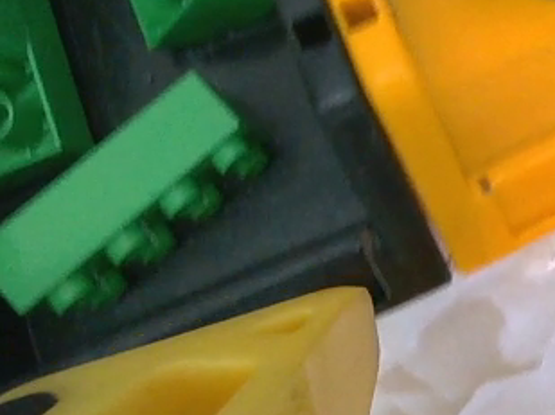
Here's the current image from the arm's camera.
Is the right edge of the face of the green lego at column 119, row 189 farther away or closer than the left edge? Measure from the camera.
Closer.
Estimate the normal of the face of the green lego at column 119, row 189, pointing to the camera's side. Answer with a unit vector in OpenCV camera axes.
[-0.23, -0.04, -0.97]
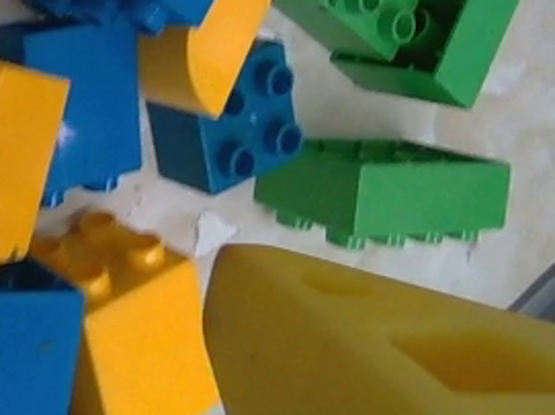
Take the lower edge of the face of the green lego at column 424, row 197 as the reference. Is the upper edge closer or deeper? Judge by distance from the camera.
Closer.
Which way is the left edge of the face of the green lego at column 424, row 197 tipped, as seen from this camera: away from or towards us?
Towards.
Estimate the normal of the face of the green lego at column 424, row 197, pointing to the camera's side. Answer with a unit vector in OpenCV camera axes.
[0.72, 0.28, -0.63]
